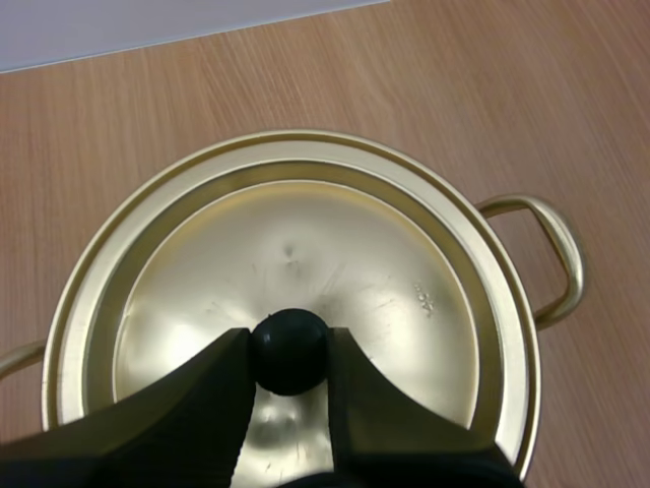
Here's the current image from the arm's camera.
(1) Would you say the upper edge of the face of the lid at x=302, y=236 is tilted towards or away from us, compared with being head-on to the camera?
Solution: Away
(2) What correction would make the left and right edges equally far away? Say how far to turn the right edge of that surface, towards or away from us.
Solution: Turn it 4° away from us
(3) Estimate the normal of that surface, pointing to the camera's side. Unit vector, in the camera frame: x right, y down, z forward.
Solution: [-0.01, -0.25, -0.97]
